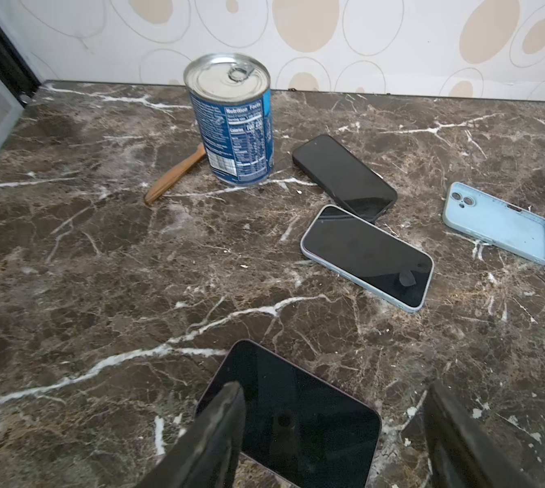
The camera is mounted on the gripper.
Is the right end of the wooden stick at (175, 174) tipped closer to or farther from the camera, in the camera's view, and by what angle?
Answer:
21 degrees farther
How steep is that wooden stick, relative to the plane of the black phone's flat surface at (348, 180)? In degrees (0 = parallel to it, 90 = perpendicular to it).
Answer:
1 degree
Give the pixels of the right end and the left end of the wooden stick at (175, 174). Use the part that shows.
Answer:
(206, 148) and (142, 202)
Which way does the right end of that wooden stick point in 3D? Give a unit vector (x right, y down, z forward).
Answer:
[0.57, -0.72, 0.40]
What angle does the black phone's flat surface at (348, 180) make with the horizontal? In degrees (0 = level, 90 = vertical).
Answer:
1 degree
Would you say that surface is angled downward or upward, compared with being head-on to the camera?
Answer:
up
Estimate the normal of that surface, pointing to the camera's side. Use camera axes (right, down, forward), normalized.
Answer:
[-0.04, -0.52, -0.85]
